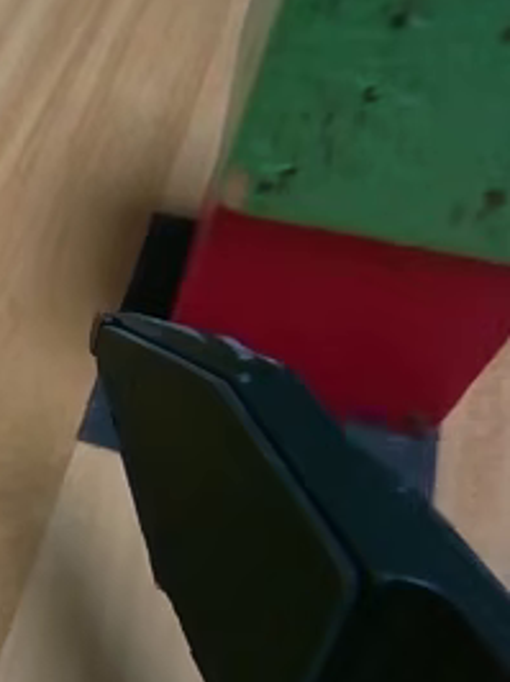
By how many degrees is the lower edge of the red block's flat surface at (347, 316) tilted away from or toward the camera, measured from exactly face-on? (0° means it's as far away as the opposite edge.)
away from the camera by 46°
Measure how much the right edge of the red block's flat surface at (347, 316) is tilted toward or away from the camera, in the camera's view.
toward the camera by 6°
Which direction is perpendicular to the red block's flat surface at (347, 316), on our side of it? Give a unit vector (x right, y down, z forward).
x=-0.12, y=0.73, z=-0.67
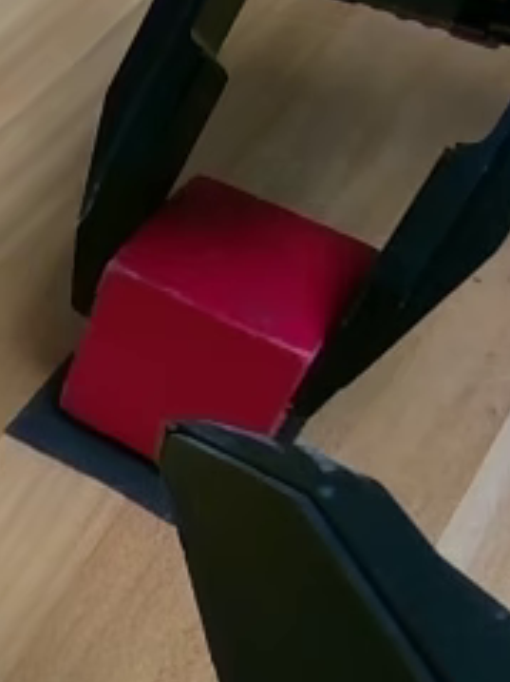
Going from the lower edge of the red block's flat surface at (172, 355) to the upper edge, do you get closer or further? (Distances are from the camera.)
closer
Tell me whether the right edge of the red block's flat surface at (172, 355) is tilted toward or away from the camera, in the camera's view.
toward the camera
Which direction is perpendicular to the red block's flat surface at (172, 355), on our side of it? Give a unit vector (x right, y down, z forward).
x=-0.34, y=0.49, z=-0.81
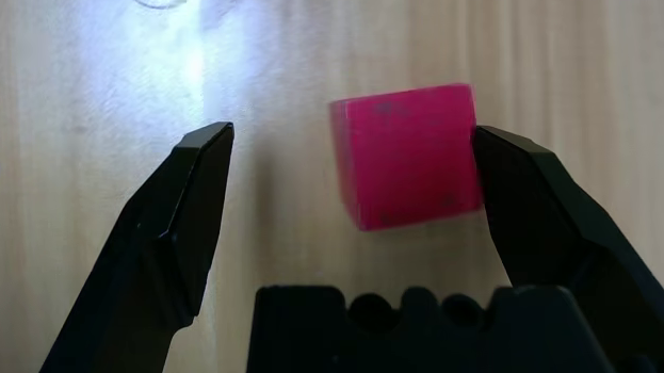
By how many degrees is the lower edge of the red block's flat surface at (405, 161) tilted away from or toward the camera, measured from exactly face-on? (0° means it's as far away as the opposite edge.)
away from the camera by 2°
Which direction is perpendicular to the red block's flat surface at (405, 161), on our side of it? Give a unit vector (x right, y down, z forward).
x=0.17, y=0.09, z=-0.98
